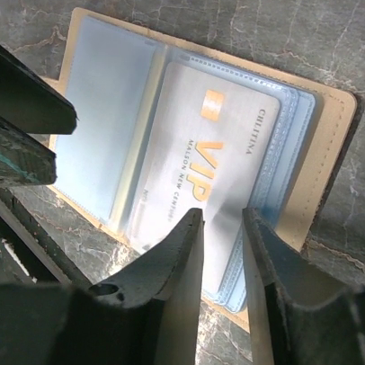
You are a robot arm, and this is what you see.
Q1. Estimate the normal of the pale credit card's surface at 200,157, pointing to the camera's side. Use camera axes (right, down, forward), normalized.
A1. (-0.63, 0.08, -0.78)

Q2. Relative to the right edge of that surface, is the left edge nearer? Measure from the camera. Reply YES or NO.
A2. NO

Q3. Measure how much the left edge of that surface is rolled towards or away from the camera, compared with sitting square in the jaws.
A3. away from the camera by 32°

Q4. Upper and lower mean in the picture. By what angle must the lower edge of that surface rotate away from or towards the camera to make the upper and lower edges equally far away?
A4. turn it towards the camera by 2°

